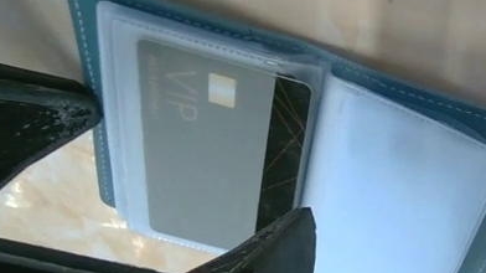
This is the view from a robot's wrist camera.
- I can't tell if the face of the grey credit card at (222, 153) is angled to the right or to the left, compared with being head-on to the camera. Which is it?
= To the left
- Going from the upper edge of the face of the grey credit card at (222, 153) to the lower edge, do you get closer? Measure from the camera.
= No
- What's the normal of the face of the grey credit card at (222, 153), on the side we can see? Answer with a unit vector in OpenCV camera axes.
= x=-0.43, y=0.54, z=-0.72
